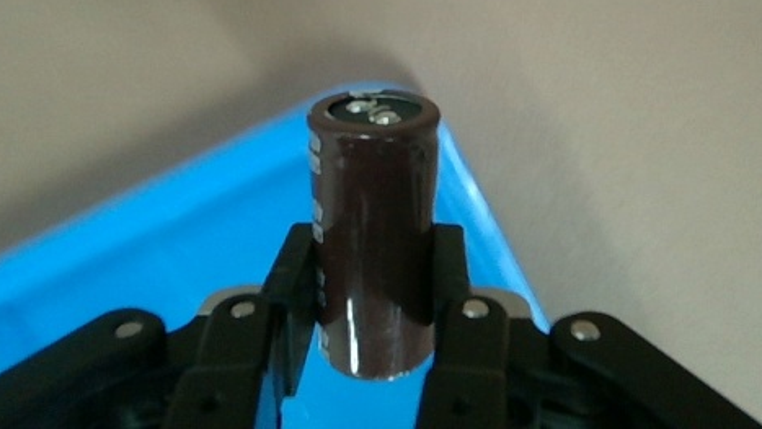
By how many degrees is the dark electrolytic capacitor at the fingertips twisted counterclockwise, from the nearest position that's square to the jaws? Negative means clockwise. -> -2
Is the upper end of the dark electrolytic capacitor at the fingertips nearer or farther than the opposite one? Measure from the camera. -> Nearer.
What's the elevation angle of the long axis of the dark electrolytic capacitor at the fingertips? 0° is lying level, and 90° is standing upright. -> 2 degrees.
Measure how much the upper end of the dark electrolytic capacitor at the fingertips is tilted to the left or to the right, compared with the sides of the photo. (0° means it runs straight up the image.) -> 0 degrees.
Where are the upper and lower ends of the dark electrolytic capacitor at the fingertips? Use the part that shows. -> column 373, row 90 and column 375, row 379
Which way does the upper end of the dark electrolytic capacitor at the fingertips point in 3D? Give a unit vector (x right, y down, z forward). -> [-0.01, -0.88, -0.47]
